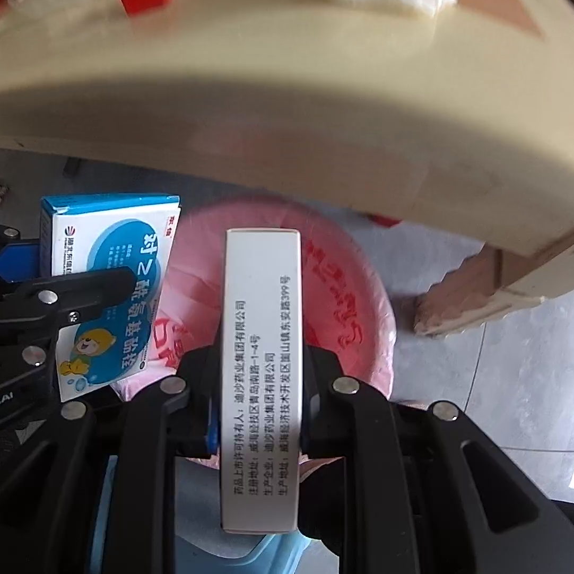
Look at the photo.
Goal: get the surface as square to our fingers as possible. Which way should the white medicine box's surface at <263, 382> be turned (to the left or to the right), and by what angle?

turn it 3° to the right

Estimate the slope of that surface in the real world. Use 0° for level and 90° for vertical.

7°

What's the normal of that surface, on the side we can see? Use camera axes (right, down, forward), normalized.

x=0.05, y=-0.18, z=-0.98

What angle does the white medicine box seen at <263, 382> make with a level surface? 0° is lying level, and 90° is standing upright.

4°

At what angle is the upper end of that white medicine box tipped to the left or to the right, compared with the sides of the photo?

0°

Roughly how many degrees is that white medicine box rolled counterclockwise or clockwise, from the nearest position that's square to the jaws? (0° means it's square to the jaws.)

0°

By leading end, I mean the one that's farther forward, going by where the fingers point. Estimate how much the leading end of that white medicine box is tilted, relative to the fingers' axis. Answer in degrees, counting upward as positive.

57

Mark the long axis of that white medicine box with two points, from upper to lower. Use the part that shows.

<263, 227> and <262, 533>

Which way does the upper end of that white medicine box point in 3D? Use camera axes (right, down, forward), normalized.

x=-0.02, y=-0.98, z=0.18

